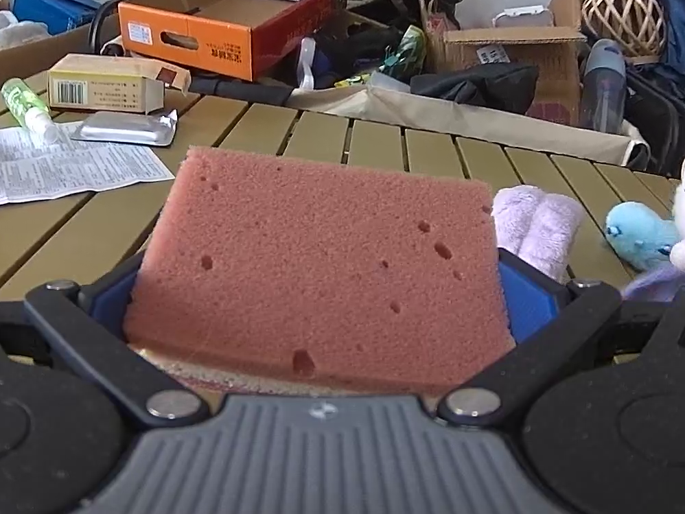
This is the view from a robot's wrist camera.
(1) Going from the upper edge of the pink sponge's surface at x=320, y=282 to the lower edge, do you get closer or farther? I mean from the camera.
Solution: closer
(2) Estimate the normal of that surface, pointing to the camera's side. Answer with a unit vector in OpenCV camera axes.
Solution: (0.11, -0.53, -0.84)
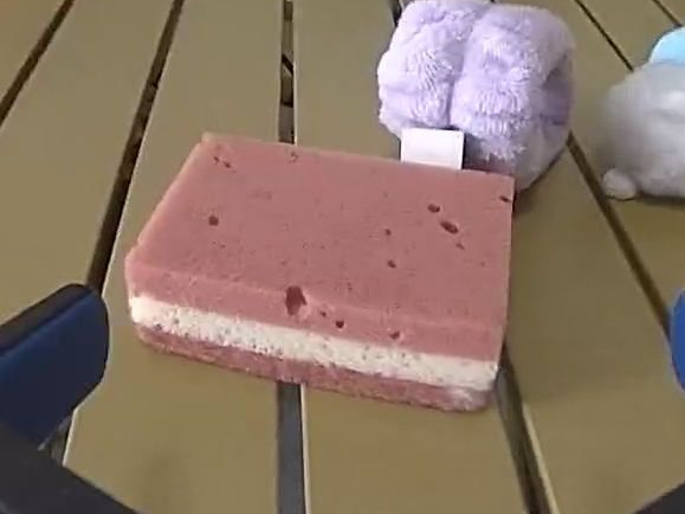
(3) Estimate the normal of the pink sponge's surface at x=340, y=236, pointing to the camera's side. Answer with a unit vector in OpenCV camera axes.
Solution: (0.06, -0.75, -0.66)
